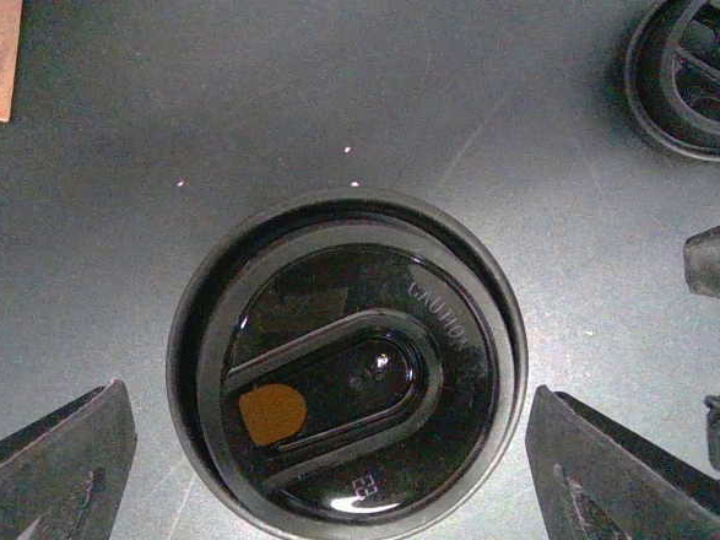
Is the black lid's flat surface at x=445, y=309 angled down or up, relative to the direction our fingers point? Up
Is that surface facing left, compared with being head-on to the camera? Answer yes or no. No
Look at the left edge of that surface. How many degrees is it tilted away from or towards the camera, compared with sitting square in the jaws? Towards by 5 deg
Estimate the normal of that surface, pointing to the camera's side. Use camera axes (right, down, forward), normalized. [0.15, 0.07, -0.99]
